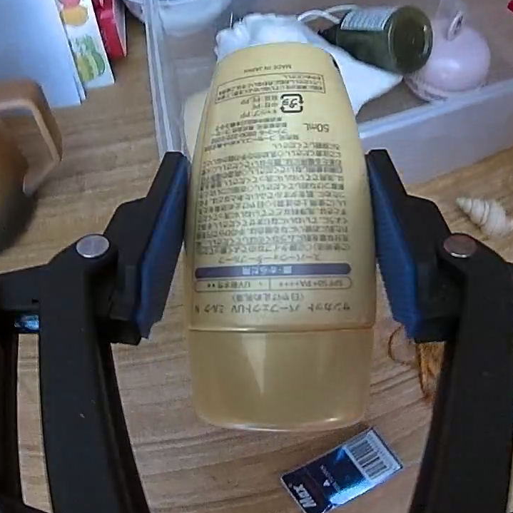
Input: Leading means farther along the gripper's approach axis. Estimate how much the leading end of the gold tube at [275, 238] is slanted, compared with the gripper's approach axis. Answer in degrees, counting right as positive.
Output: 1
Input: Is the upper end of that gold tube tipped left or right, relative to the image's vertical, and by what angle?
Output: right by 1°
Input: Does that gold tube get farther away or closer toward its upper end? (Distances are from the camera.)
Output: farther away
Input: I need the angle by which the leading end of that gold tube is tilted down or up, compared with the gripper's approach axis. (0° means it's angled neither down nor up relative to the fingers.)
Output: up by 37°
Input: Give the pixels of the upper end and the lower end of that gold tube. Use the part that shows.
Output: [278, 41] and [272, 431]
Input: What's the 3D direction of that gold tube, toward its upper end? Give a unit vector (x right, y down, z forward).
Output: [0.03, -0.98, 0.19]
